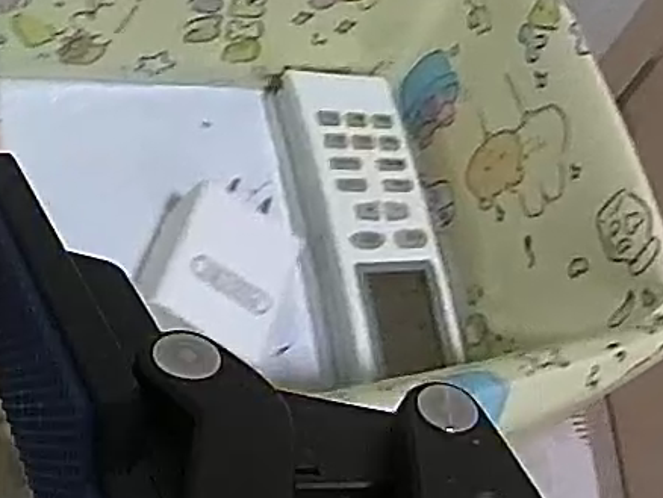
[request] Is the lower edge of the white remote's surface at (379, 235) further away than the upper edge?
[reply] No.
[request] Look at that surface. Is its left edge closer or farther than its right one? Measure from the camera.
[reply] Closer.
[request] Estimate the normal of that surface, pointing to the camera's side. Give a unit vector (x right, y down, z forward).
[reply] (0.52, -0.45, -0.73)
